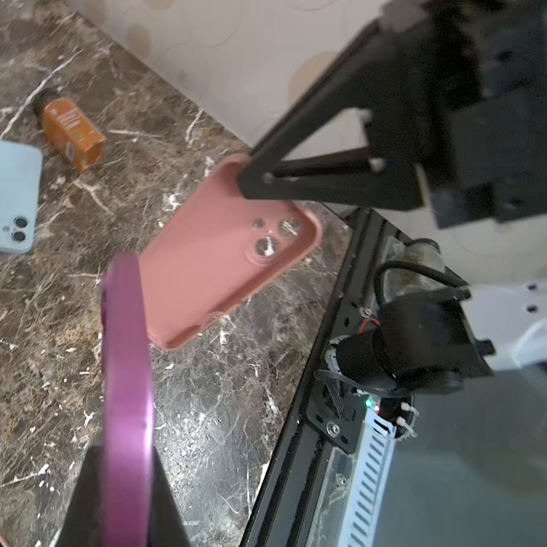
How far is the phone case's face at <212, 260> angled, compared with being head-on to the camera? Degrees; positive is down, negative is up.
31
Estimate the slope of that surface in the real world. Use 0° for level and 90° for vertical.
68 deg
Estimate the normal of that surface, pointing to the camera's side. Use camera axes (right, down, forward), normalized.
(0.07, 0.54, -0.84)
